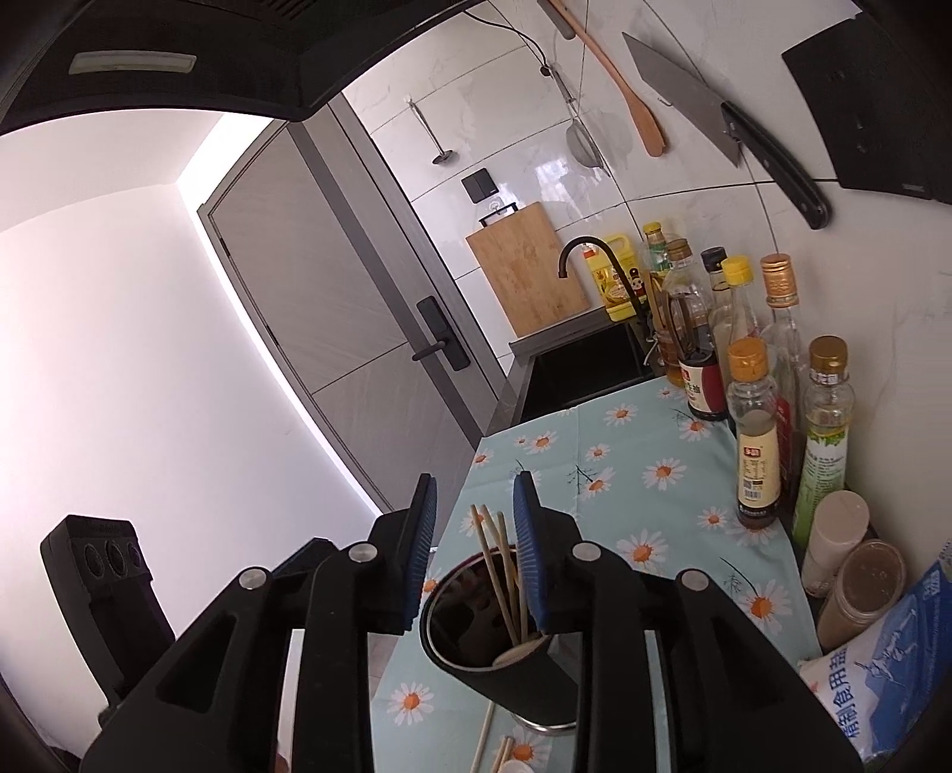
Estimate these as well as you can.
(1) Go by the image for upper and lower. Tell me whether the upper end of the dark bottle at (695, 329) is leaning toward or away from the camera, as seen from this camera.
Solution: Toward
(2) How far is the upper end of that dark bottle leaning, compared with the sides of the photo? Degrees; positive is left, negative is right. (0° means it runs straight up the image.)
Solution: 9
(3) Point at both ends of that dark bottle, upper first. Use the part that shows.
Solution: (676, 239) and (705, 421)
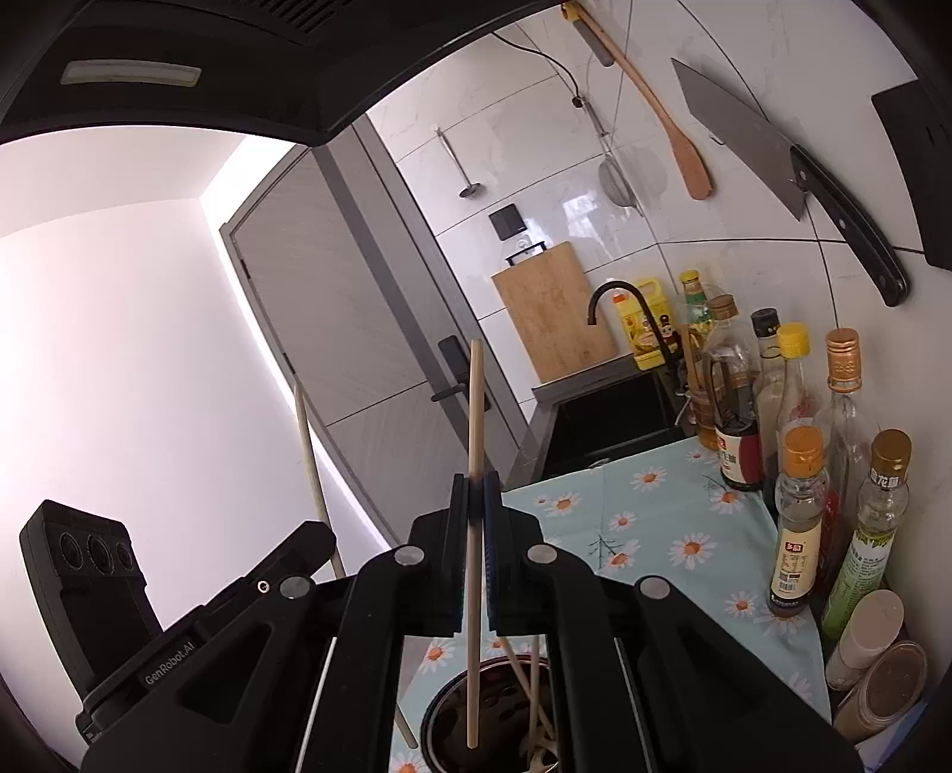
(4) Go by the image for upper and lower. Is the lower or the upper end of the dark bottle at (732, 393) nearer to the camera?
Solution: Upper
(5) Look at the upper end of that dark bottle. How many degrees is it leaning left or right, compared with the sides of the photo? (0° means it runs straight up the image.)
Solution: Left by 7°
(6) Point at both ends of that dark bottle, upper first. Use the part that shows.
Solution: (714, 297) and (739, 492)
